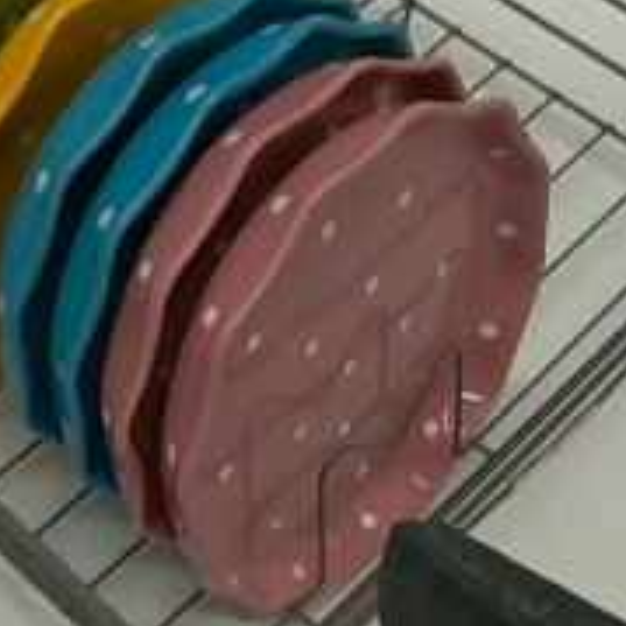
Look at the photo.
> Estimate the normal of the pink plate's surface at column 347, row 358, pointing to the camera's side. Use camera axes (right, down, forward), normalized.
[0.76, 0.38, -0.52]
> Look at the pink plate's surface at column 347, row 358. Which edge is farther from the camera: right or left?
Right
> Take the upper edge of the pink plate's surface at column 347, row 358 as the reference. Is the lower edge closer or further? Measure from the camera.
Further
